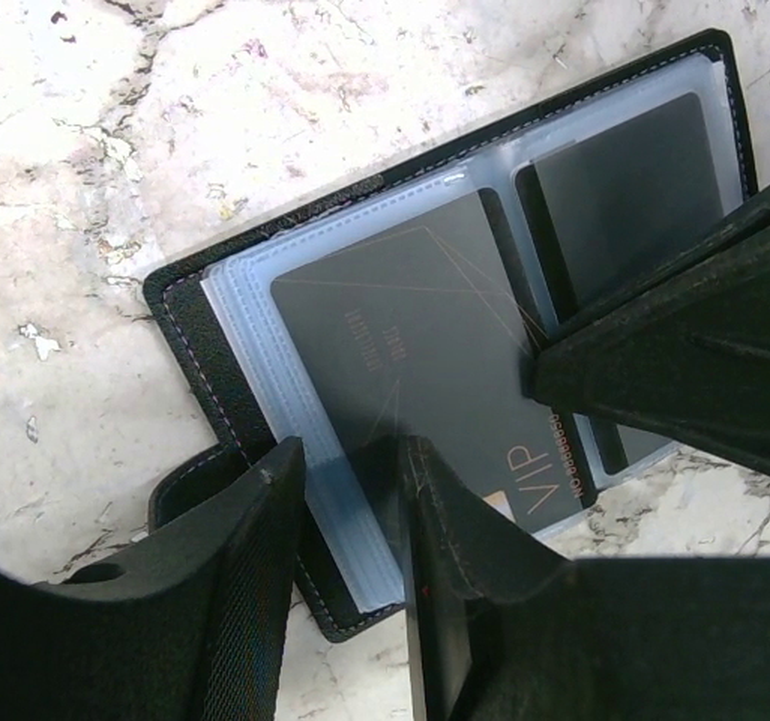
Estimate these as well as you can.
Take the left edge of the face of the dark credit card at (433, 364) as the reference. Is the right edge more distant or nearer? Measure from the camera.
more distant
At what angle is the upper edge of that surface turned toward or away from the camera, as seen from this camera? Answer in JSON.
{"direction": "toward", "degrees": 9}
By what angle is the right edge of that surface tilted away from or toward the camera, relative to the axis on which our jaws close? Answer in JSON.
{"direction": "away", "degrees": 15}
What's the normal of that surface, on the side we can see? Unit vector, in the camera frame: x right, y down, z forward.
[0.28, 0.14, -0.95]
